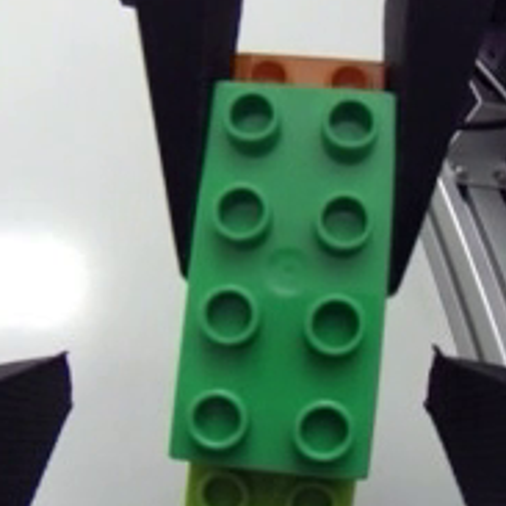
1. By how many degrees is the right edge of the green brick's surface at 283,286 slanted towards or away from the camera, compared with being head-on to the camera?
0°.
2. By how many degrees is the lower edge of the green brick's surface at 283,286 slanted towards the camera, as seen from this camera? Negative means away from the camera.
6
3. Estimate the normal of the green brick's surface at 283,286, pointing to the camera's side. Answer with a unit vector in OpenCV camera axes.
[-0.05, -0.16, -0.99]
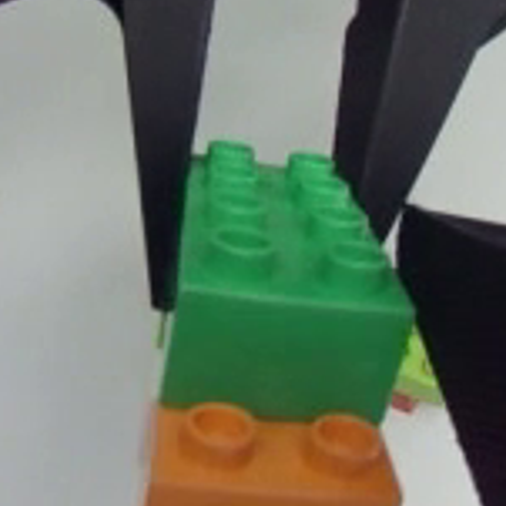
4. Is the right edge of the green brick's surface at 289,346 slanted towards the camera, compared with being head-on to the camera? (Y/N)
N
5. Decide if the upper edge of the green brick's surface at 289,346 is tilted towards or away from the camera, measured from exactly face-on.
Towards the camera.
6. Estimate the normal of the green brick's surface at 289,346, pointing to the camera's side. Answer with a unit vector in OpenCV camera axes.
[0.10, 0.31, -0.95]
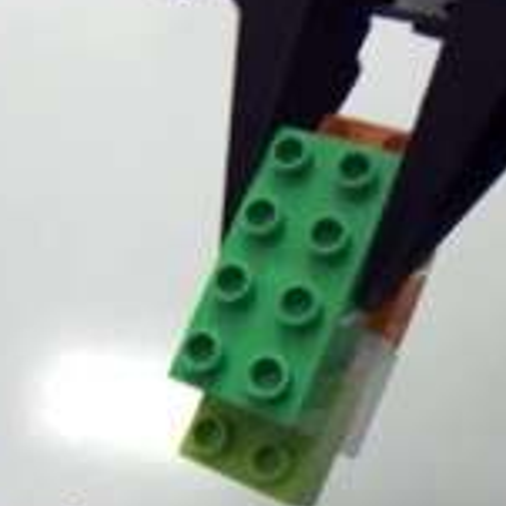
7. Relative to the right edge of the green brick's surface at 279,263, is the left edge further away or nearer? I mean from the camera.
Further away.
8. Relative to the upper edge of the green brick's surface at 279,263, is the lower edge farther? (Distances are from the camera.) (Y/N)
N
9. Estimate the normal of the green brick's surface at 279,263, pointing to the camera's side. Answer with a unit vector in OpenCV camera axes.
[-0.27, -0.34, -0.90]
